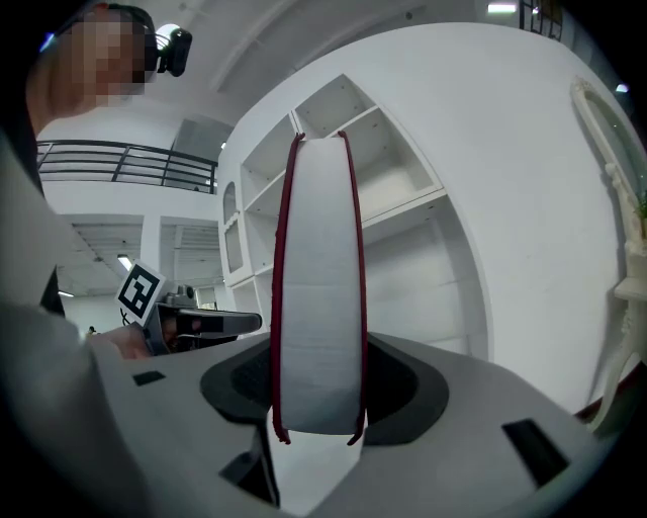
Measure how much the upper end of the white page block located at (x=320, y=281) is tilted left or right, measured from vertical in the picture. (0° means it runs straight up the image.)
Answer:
Left by 1°
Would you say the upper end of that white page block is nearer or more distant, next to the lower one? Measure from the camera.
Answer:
More distant
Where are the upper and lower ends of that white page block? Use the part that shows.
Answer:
(x=320, y=137) and (x=323, y=435)
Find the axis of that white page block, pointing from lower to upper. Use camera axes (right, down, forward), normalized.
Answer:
[-0.01, -0.98, 0.22]
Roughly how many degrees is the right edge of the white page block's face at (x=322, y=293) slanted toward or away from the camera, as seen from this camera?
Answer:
Away by 1°
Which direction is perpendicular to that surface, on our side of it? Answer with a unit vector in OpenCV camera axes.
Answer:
[0.02, -0.22, -0.98]
